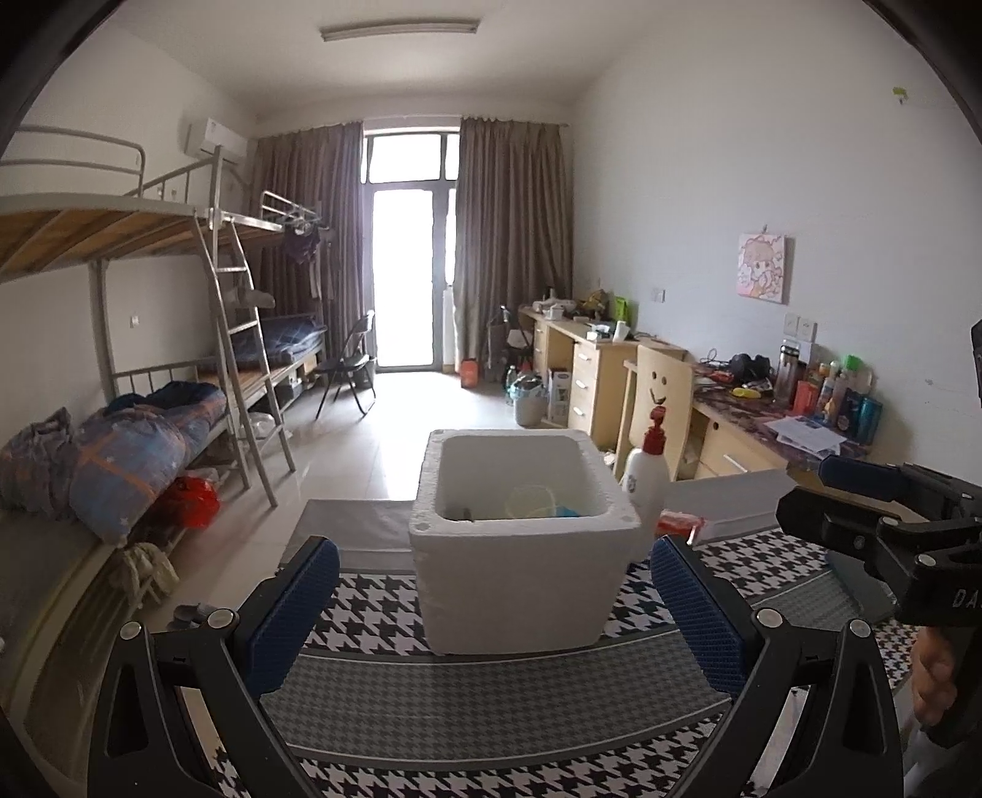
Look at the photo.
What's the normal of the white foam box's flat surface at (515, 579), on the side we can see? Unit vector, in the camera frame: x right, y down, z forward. [0.05, 0.35, -0.94]
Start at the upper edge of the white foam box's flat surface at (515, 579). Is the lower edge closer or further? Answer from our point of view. further
